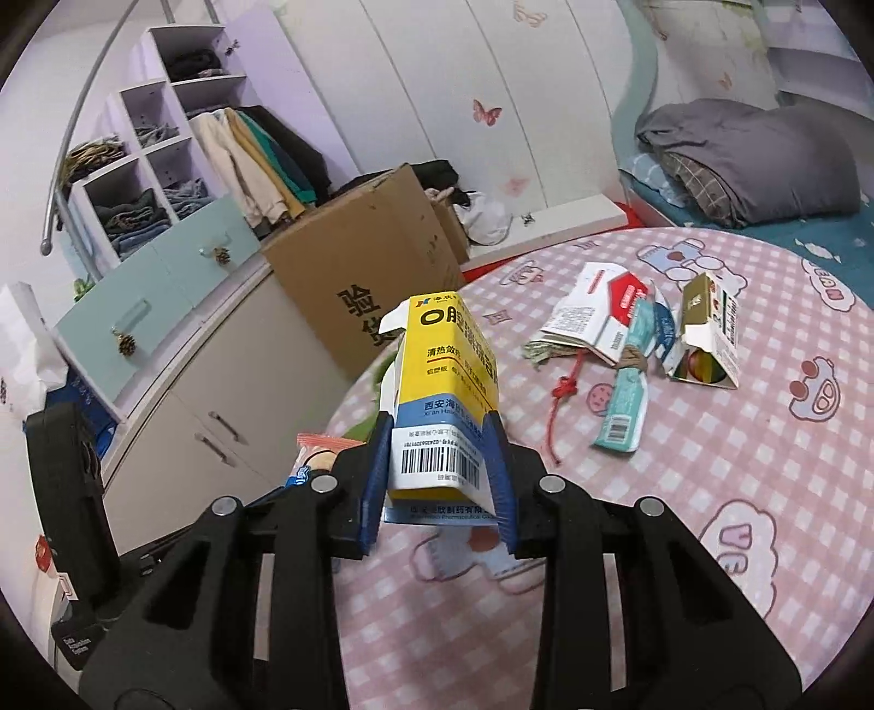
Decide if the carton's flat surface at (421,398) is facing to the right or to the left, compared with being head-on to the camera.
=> left
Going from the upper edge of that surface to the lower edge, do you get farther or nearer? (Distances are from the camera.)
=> nearer
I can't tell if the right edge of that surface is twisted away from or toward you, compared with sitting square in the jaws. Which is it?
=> toward
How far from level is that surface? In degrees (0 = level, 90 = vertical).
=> 14°
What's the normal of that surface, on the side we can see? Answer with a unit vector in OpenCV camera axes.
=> (-0.26, -0.61, -0.75)
